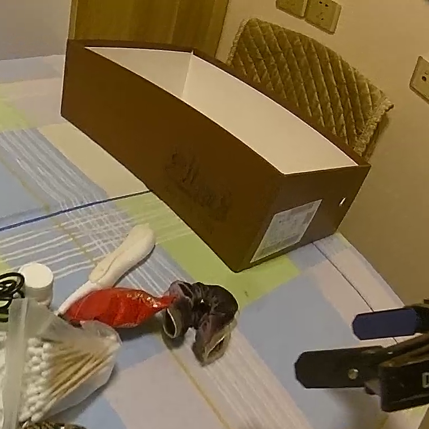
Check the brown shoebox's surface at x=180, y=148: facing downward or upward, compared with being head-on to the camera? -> Downward
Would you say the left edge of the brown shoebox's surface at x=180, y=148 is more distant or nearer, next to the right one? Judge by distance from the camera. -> More distant
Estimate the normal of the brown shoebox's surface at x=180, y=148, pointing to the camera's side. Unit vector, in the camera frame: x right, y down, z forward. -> (-0.66, 0.19, -0.73)
